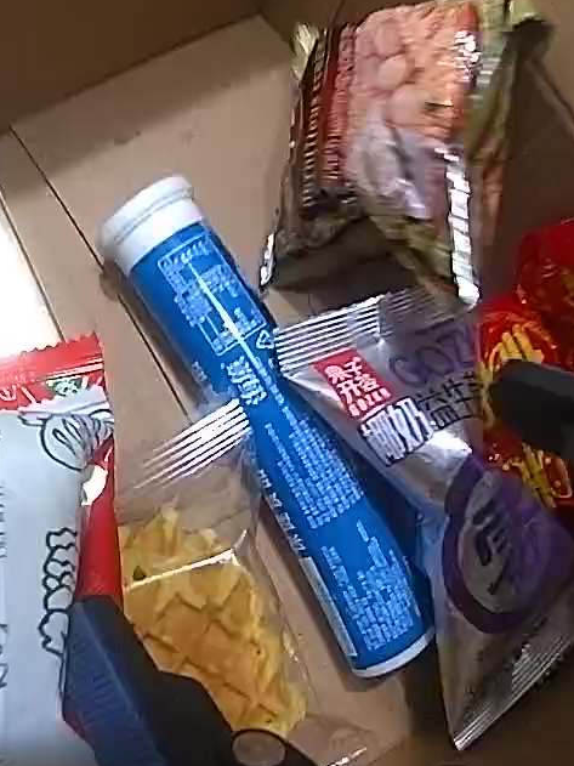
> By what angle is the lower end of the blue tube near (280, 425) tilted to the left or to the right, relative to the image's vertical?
31 degrees to the right
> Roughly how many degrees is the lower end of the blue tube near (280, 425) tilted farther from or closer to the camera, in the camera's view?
6 degrees farther from the camera
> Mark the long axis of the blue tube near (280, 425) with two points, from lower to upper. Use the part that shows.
(404, 664) and (127, 200)
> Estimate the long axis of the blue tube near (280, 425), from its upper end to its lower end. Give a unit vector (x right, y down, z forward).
[0.55, 0.83, 0.05]
